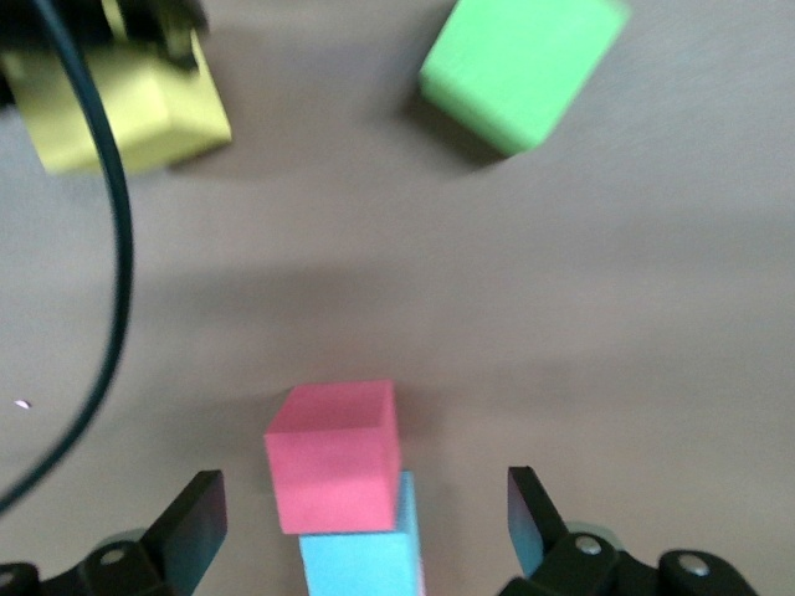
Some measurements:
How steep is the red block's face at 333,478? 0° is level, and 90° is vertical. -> 3 degrees.
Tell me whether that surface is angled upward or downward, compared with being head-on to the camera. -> Downward.
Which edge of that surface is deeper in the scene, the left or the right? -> The left edge.
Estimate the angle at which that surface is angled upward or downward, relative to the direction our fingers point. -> Downward by 5 degrees.
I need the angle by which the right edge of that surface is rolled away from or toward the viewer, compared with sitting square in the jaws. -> Toward the viewer by 5 degrees.
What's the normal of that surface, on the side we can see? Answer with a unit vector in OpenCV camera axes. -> x=-0.07, y=0.20, z=-0.98
